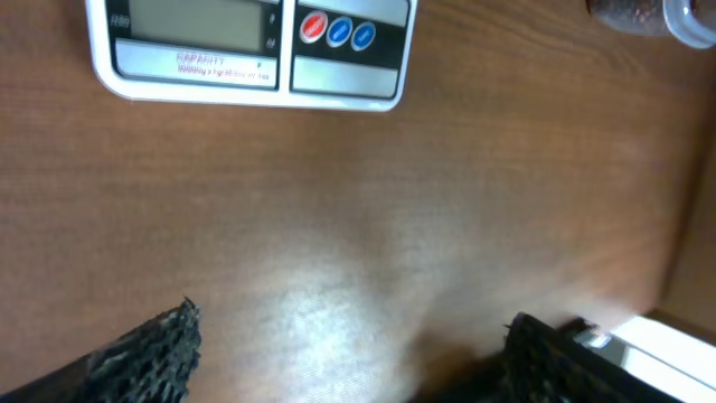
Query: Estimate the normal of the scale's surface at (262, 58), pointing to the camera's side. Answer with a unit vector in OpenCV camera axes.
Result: x=0.53, y=0.36, z=-0.77
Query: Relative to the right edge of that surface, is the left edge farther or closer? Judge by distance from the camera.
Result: closer
